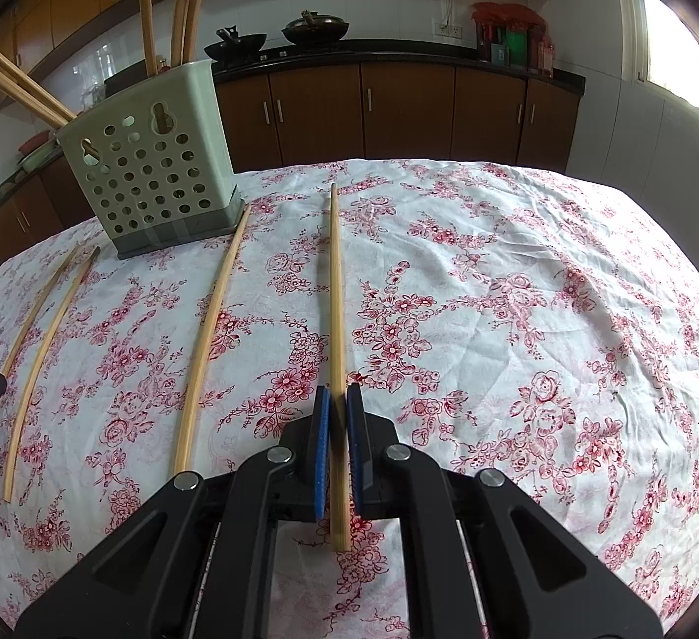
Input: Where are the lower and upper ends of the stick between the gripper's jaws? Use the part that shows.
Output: (341, 551) and (333, 183)
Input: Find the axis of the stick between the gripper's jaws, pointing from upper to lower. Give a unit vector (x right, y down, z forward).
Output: x=0.04, y=0.76, z=-0.65
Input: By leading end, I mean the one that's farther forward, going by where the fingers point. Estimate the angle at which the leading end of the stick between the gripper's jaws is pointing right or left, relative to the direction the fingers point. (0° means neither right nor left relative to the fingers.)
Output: 1° left
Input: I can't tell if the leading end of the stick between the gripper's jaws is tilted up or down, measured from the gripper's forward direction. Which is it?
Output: up
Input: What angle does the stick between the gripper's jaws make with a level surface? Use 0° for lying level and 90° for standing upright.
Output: 0°
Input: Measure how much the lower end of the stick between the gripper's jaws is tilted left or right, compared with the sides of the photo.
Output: 1° right
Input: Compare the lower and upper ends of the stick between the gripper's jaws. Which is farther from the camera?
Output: the upper end
